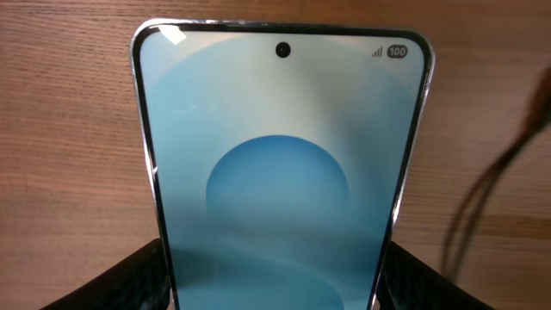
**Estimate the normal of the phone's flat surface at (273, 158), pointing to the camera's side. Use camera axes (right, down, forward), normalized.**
[0.01, 0.36, -0.93]

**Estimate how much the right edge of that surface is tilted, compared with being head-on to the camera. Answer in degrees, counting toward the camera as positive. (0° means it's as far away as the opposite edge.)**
0

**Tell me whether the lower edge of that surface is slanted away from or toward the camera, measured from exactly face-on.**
away

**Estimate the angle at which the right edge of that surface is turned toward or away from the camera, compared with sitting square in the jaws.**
away by 1°

